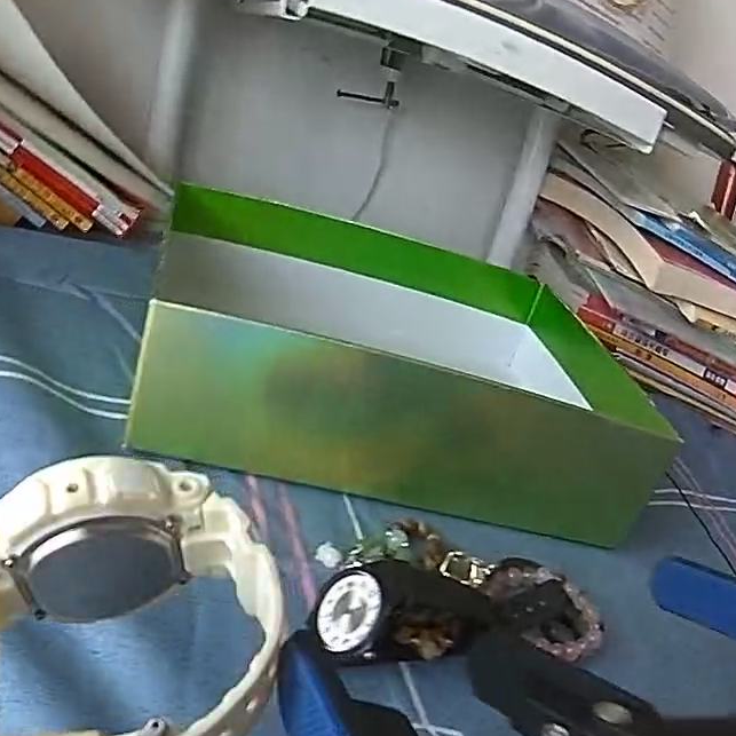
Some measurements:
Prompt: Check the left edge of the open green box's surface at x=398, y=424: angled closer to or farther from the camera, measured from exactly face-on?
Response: closer

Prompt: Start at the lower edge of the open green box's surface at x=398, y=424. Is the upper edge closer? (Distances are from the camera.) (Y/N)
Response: Y

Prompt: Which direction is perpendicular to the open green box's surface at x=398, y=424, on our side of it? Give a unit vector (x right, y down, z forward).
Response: (0.16, 0.49, -0.86)

